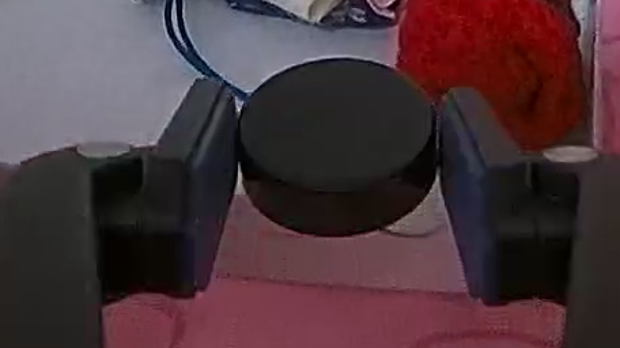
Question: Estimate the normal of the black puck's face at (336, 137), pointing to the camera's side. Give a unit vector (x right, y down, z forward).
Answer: x=-0.06, y=-0.69, z=-0.73

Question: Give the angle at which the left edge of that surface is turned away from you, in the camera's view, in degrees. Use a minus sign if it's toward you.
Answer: 3

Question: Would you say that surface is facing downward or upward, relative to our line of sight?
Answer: upward

